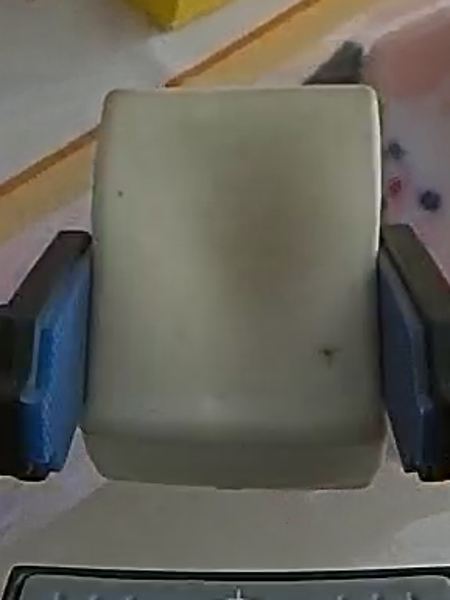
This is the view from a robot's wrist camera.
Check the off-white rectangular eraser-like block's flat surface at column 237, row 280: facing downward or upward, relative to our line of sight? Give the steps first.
Normal (right, down, forward): (-0.06, -0.34, -0.94)
Result: Up
